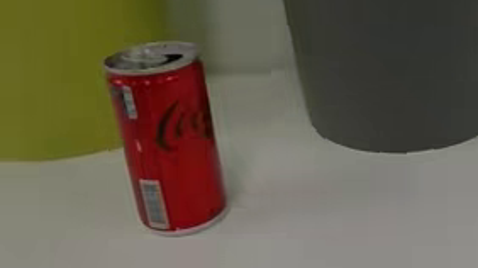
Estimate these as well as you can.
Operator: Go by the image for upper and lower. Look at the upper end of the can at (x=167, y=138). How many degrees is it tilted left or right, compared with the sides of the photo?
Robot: 10 deg left
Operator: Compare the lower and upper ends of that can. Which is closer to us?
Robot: upper
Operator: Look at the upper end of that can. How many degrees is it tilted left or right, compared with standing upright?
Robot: 1 deg right
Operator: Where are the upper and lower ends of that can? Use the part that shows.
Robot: (x=149, y=43) and (x=184, y=233)
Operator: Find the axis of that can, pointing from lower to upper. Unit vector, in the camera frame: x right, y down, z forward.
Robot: [-0.12, -0.91, -0.41]
